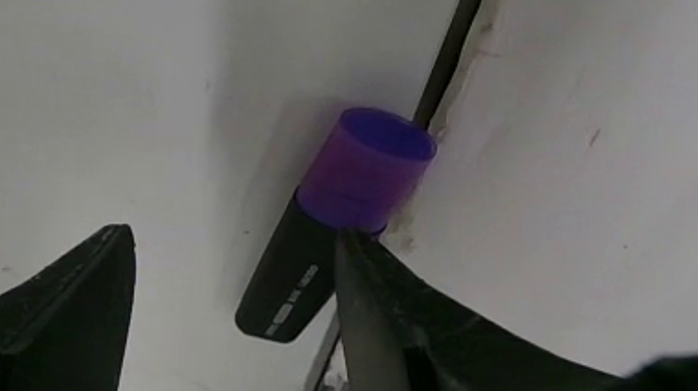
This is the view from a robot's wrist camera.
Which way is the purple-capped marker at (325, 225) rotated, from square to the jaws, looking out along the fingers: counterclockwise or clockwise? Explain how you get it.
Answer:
Ends: upper (396, 113); lower (253, 338)
Axis, lower to upper (right, down, forward): (0.37, -0.58, -0.72)
Fingers: (-0.08, -0.80, 0.59)
Result: CW
